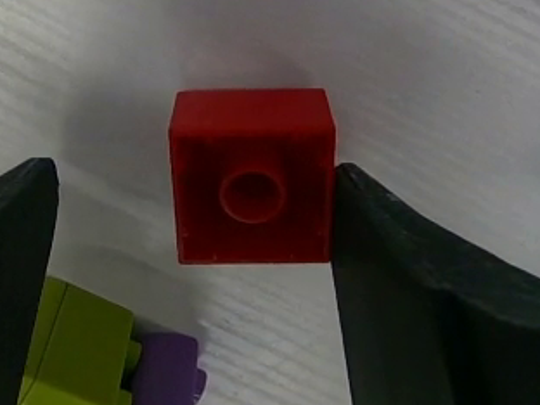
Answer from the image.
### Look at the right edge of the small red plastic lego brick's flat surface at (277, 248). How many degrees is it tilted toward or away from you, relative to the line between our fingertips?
4 degrees toward.

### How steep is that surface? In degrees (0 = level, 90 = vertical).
2 degrees.

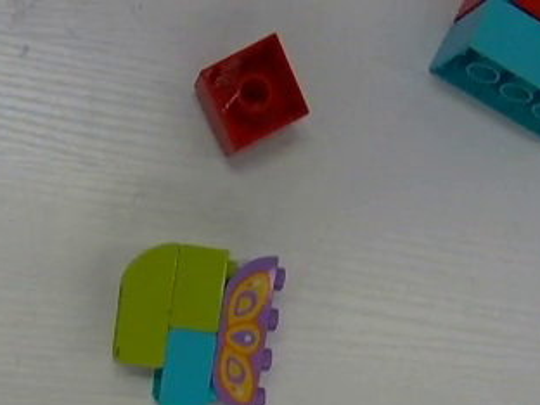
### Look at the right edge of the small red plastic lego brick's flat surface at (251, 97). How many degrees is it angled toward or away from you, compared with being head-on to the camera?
12 degrees away.

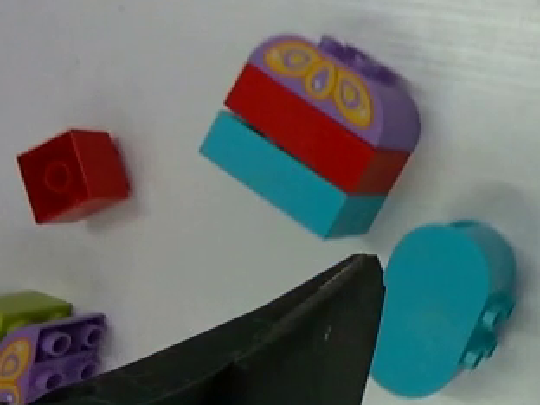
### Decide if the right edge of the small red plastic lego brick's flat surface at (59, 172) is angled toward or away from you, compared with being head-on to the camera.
Toward.

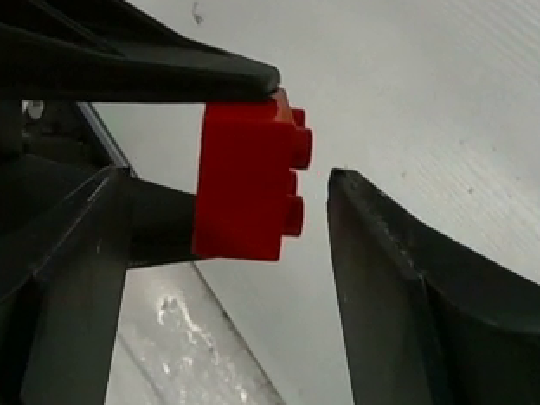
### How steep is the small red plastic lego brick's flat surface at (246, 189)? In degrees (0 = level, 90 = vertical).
43 degrees.

